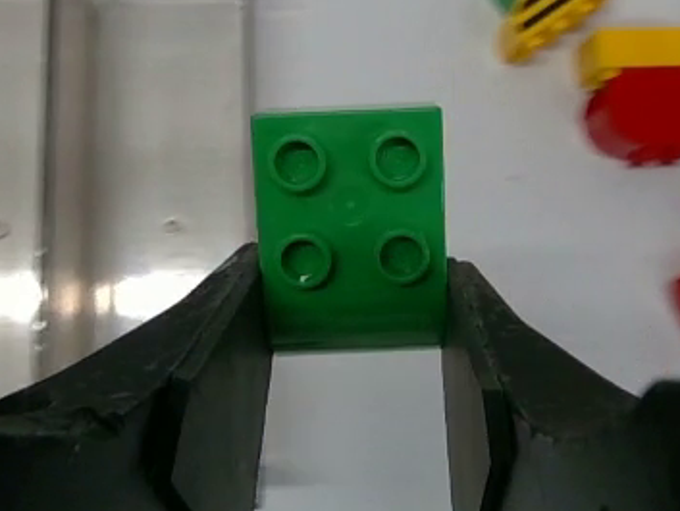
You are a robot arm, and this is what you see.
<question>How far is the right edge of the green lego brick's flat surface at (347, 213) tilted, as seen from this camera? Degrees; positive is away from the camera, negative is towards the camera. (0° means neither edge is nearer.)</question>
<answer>-1</answer>
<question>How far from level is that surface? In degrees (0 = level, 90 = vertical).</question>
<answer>20 degrees.</answer>
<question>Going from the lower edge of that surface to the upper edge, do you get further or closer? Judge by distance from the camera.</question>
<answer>Closer.</answer>
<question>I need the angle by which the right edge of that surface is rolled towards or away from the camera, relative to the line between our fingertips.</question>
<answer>2 degrees away.</answer>
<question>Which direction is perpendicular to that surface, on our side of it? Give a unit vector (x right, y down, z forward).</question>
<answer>x=-0.03, y=0.24, z=-0.97</answer>
